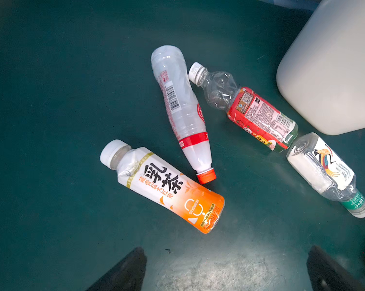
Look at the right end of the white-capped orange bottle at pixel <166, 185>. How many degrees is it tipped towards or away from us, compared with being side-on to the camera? towards by 7°
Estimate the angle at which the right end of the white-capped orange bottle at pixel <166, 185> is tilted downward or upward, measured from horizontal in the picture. down by 33°
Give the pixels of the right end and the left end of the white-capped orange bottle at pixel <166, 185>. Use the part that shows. <218, 219> and <105, 146>
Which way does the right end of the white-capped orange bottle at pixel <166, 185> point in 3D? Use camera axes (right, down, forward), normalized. x=0.83, y=0.54, z=-0.16
